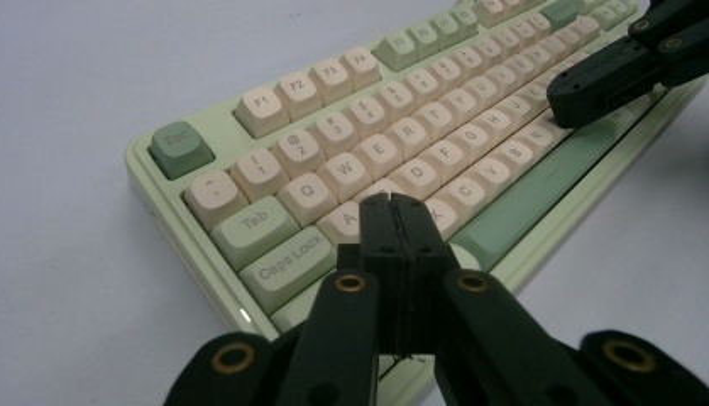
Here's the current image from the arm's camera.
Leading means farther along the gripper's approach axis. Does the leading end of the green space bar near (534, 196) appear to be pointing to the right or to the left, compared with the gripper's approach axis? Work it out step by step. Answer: Ends: right (610, 123); left (468, 259)
Axis, left to right (right, down, forward): [0.74, -0.50, 0.45]
Fingers: [-0.01, -0.30, 0.95]
Result: Right.
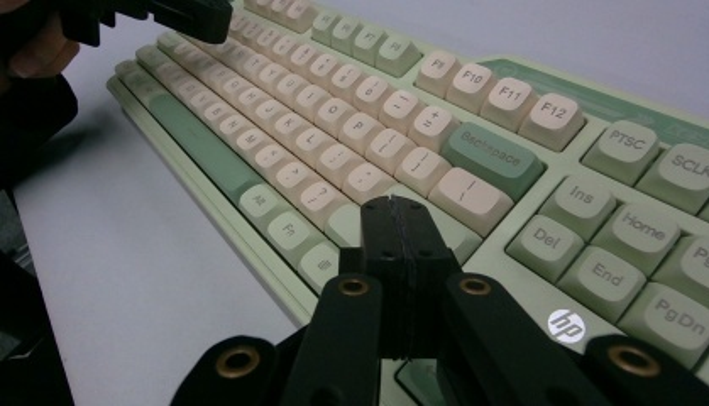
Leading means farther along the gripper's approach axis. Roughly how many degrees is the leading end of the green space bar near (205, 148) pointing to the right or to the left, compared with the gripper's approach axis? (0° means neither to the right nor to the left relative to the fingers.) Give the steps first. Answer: Ends: upper (155, 97); lower (250, 193)
Axis, lower to upper (right, down, forward): [-0.65, -0.51, 0.56]
Fingers: [0.00, -0.31, 0.95]
Result: Left by 44°.
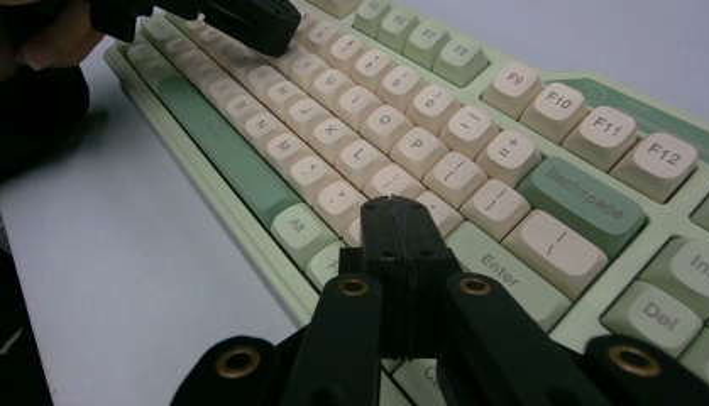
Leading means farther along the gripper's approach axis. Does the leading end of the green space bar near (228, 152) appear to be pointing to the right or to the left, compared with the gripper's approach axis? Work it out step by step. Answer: Ends: upper (164, 79); lower (283, 215)
Axis, lower to upper (right, down, forward): [-0.64, -0.60, 0.49]
Fingers: [0.00, -0.31, 0.95]
Result: Left.
